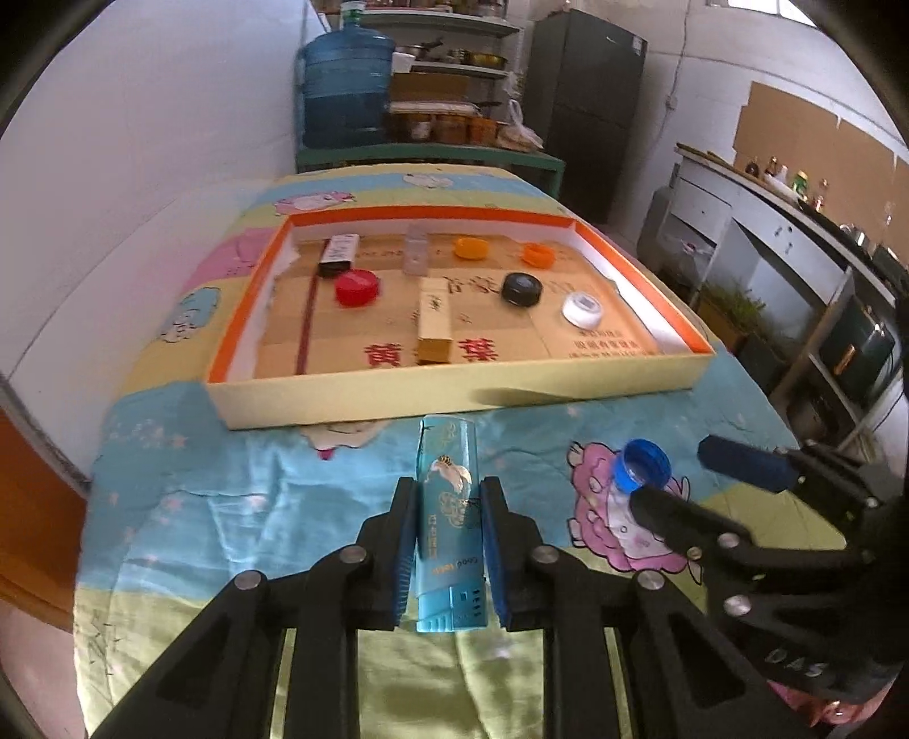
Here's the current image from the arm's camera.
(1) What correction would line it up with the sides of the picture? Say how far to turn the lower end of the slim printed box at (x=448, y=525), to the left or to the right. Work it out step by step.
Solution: Ends: lower (x=451, y=633); upper (x=444, y=416)
Result: turn it left by 2 deg
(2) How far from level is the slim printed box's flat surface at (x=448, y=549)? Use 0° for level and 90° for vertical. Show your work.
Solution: Normal (right, down, forward): (0.04, -0.65, -0.76)
Up: (0.10, -0.71, -0.69)
Result: 6 deg
